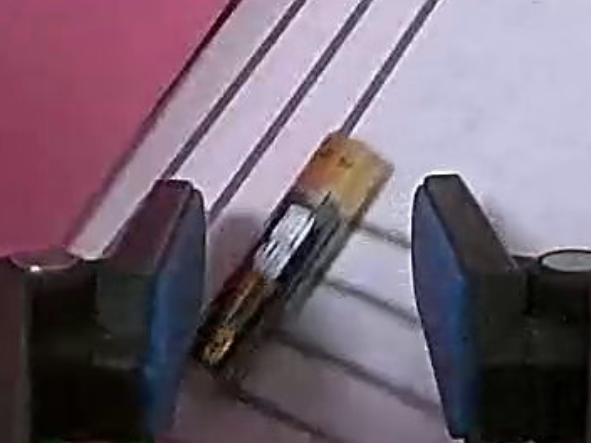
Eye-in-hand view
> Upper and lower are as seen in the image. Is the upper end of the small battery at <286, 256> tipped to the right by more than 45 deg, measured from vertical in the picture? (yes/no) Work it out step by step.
Ends: upper <369, 145>; lower <203, 367>
Result: No
